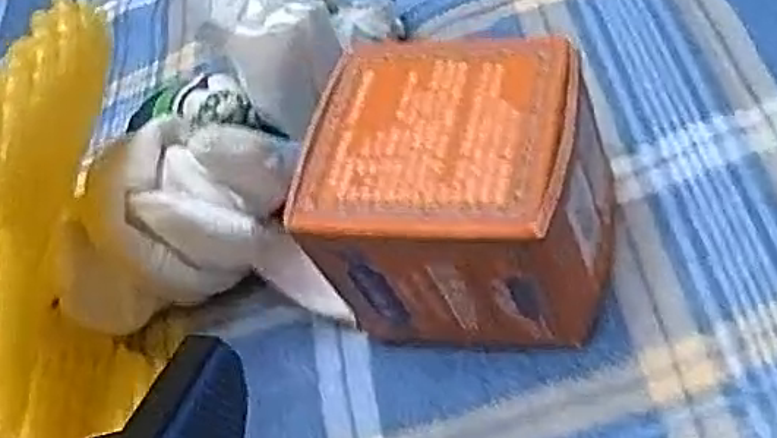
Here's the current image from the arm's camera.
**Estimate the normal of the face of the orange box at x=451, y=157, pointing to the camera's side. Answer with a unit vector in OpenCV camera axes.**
[-0.33, -0.52, -0.79]

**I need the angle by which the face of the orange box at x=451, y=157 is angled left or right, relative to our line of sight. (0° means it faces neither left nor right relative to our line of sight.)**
Left by 19 degrees.

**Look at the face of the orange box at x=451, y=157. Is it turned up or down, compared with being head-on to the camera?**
Up.

